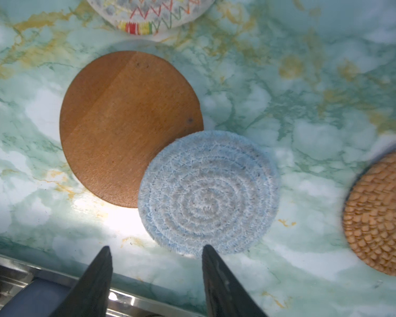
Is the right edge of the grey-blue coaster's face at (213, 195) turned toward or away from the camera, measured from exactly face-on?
away
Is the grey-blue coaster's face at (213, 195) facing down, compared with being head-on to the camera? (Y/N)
Y
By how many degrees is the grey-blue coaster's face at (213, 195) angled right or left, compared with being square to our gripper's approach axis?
0°
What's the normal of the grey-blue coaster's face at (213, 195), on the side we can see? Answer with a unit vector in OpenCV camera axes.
[0.24, 0.35, -0.91]
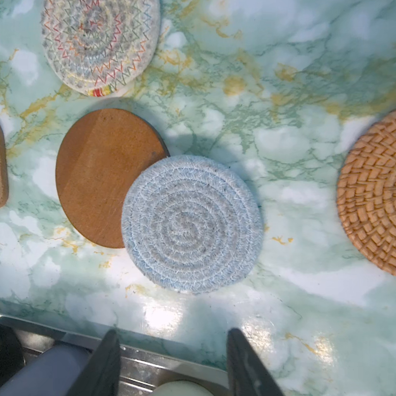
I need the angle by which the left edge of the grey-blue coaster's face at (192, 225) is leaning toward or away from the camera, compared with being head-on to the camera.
6° away
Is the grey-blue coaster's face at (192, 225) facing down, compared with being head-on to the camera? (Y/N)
Y
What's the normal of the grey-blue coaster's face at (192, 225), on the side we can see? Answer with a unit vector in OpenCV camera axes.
[-0.07, 0.21, -0.97]
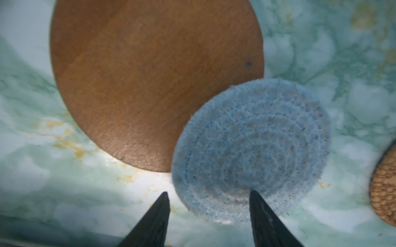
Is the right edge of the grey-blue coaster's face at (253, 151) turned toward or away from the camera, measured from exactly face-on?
away
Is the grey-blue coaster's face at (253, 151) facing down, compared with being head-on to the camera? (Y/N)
Y
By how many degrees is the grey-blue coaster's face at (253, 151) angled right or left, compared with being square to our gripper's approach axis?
9° right
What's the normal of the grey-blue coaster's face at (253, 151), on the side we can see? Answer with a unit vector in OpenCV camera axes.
[0.10, 0.38, -0.92]
